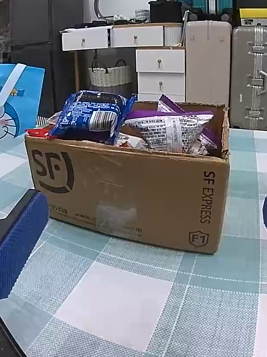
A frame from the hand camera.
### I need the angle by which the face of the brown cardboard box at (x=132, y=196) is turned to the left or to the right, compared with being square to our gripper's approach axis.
to the left by 17 deg

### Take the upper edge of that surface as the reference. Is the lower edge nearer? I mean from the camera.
no

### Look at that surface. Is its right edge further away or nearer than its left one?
nearer

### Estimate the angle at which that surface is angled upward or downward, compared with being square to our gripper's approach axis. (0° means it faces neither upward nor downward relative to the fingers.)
downward by 4 deg

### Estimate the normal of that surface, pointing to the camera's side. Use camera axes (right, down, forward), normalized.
(-0.36, 0.50, -0.79)

